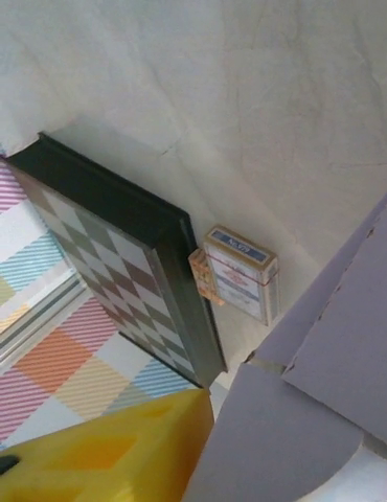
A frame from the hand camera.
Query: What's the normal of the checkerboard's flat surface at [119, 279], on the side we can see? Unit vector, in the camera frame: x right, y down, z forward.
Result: x=-0.65, y=0.66, z=-0.38
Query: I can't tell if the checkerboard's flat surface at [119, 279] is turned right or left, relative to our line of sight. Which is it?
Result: Left.
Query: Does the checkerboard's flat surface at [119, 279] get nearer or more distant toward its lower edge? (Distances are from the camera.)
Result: More distant.
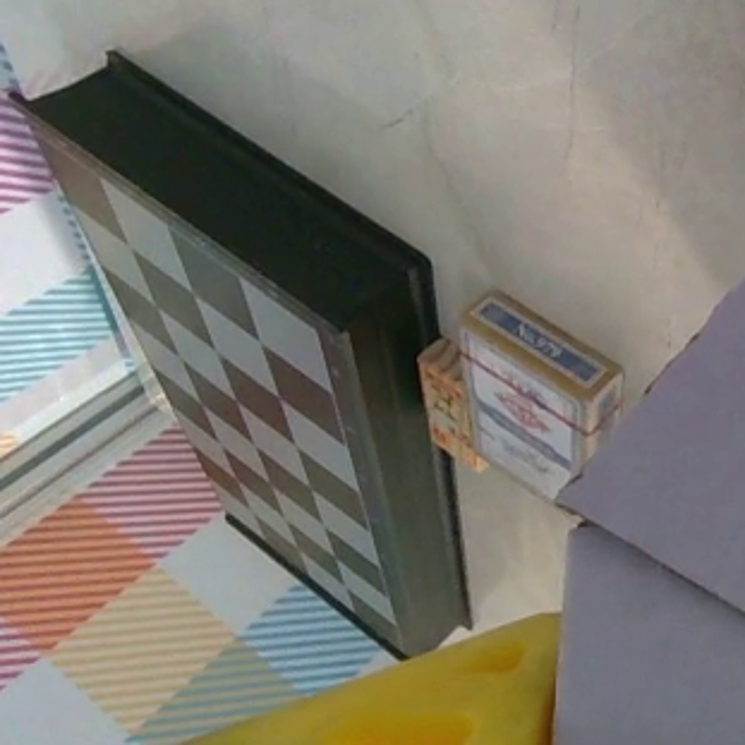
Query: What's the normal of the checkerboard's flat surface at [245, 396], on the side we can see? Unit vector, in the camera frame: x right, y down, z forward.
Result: x=-0.71, y=0.61, z=-0.34
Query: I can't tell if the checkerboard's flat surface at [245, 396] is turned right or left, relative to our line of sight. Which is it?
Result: Left.
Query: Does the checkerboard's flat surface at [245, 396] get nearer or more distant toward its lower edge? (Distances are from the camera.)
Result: More distant.
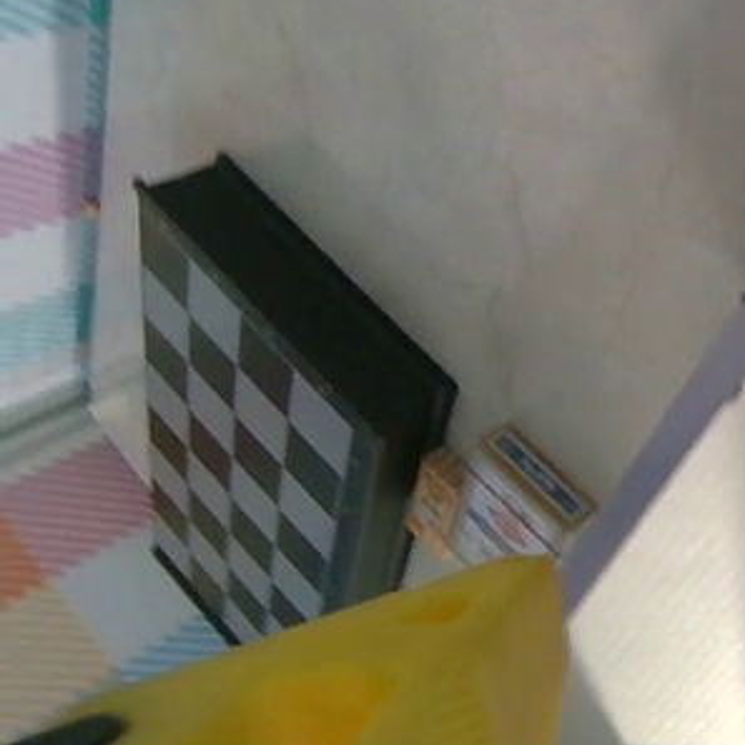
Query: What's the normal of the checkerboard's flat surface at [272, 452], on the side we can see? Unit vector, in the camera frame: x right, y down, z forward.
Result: x=-0.78, y=0.45, z=-0.43
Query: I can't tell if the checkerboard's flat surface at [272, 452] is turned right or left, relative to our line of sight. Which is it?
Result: Left.
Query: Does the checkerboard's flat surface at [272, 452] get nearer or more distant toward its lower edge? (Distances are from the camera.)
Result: More distant.
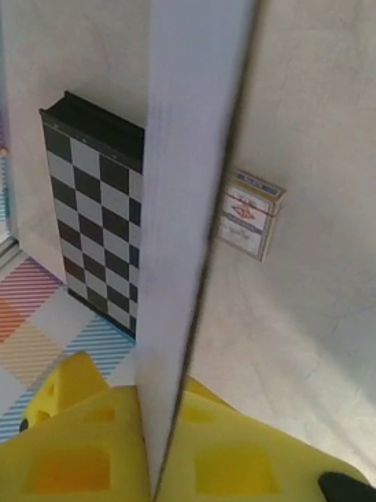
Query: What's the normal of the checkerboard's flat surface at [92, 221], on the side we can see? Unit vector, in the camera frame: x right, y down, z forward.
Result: x=-0.55, y=0.63, z=-0.55
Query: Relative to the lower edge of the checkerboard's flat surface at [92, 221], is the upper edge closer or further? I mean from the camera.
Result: Closer.
